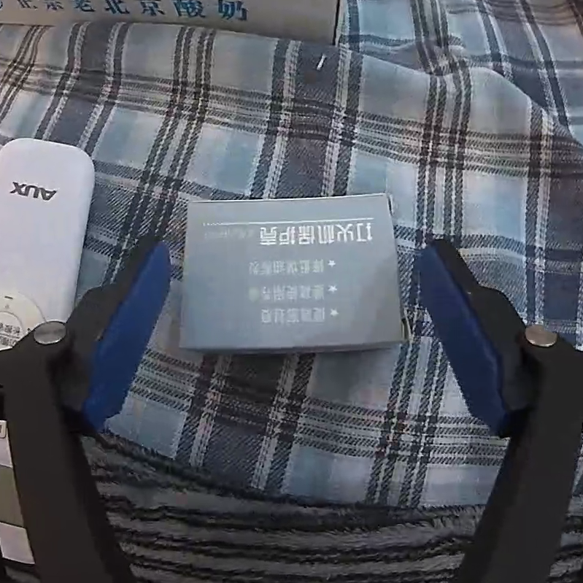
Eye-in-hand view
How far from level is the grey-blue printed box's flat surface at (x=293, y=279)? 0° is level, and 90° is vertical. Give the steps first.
Normal (right, down, forward): [-0.06, -0.21, -0.97]
Up: [-0.05, -0.20, -0.98]
Result: 1°
